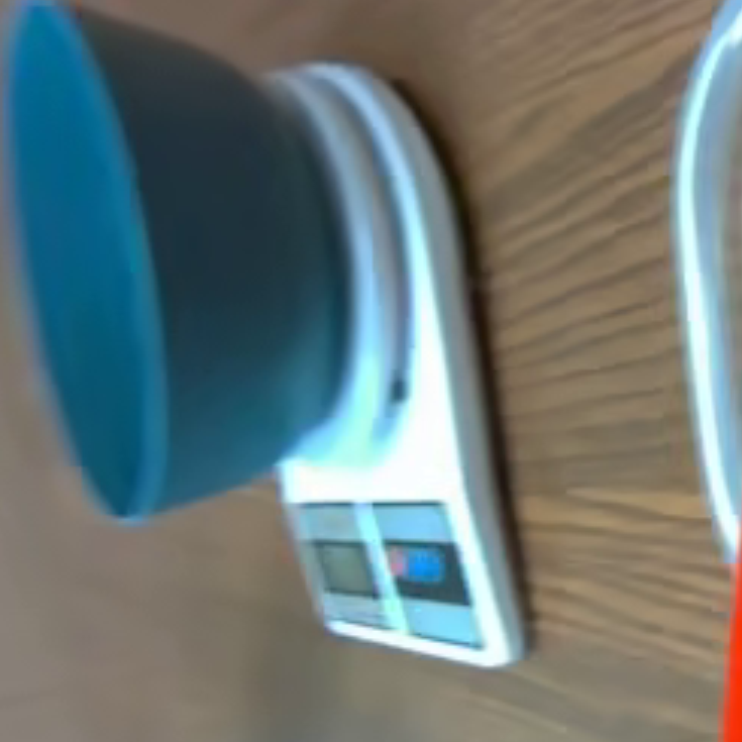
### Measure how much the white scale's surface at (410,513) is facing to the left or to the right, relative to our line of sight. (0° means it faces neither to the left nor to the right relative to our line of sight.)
left by 63 degrees

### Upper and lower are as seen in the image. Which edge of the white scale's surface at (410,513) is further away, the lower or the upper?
lower

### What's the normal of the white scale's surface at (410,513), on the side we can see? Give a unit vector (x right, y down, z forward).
[-0.88, 0.17, -0.43]

